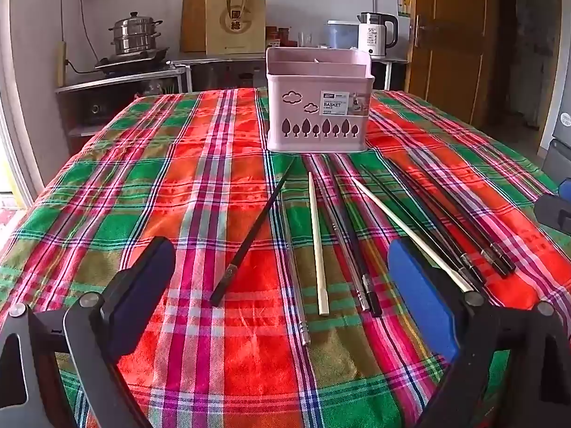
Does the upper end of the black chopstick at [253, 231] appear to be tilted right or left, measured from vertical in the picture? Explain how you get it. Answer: Ends: upper [295, 157]; lower [211, 304]
Result: right
